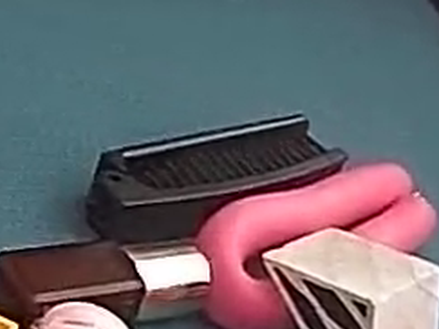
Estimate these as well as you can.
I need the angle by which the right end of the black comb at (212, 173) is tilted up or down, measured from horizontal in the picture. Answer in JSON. {"direction": "up", "degrees": 19}
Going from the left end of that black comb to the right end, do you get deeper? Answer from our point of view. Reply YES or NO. YES
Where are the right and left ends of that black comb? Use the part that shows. (336, 131) and (87, 215)
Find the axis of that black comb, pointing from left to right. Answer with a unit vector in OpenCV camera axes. x=0.64, y=-0.21, z=0.74
